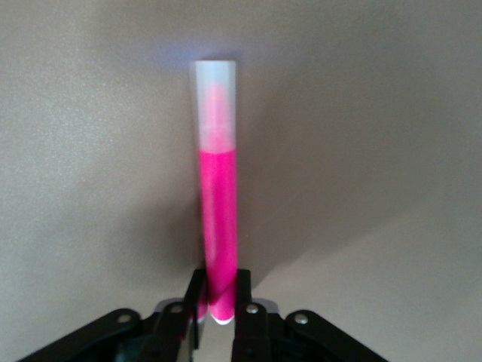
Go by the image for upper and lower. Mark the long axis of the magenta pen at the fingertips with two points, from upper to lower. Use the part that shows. (212, 60) and (223, 324)
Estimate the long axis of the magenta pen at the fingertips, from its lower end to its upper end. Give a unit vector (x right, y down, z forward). x=-0.01, y=-0.94, z=-0.33
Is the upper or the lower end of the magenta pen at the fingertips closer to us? Upper.
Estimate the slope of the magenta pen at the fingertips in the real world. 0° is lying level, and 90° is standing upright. 3 deg.
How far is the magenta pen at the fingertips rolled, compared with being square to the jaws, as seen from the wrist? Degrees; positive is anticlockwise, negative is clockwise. 0
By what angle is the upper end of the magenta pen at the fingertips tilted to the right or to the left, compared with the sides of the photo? Left by 2 deg.
